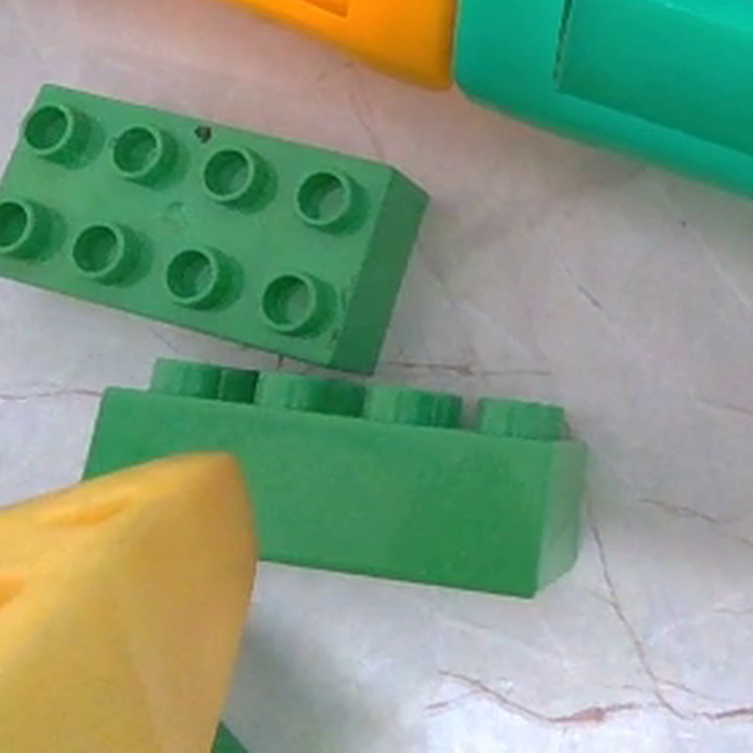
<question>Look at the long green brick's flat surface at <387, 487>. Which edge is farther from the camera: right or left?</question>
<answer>the left edge</answer>
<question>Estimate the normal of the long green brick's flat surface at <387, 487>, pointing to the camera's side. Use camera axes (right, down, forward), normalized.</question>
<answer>x=-0.33, y=-0.04, z=-0.94</answer>
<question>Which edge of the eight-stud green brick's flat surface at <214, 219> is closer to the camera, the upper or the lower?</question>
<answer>the lower edge</answer>
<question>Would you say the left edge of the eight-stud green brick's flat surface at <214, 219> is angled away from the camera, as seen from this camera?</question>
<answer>yes</answer>
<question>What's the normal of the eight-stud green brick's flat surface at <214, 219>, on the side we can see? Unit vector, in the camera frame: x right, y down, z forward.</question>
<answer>x=-0.32, y=-0.10, z=-0.94</answer>
